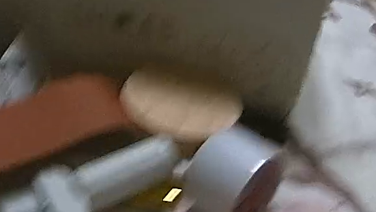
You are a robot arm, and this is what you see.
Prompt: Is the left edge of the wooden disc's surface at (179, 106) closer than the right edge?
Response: Yes.

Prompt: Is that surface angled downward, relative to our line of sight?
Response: No.

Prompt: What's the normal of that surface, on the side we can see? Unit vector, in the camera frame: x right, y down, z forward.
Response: [0.20, -0.78, -0.60]

